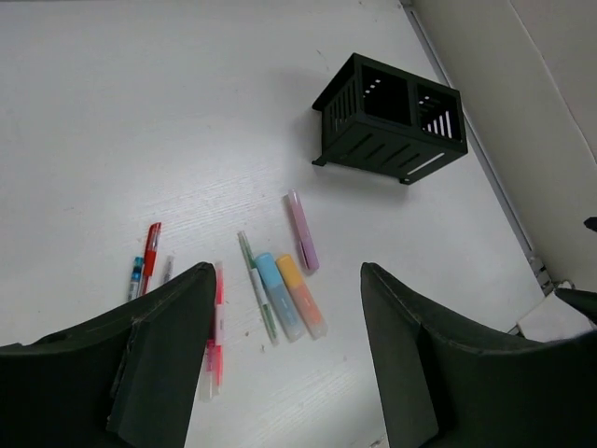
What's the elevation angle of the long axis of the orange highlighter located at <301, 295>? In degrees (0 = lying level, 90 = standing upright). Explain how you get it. Ends: upper <281, 255>; lower <322, 336>
Axis, lower to upper (right, down, forward): (-0.44, -0.90, -0.05)
Up: (0.40, -0.27, -0.88)
Result: 6 degrees
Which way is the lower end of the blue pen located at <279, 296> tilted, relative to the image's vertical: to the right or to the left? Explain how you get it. Ends: lower <299, 338>; upper <260, 254>
Result: right
